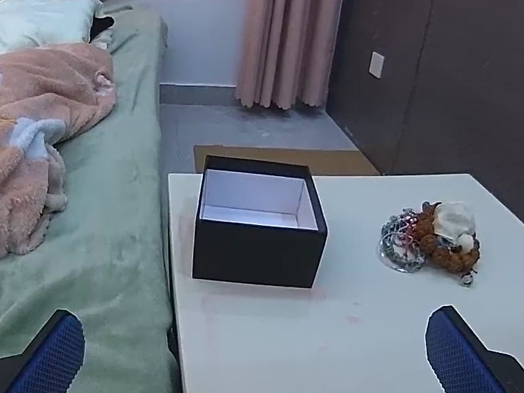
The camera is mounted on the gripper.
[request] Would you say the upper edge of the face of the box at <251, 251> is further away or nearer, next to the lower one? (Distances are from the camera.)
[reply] Nearer.
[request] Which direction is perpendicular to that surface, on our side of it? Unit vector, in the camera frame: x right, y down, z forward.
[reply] [0.04, 0.50, -0.87]
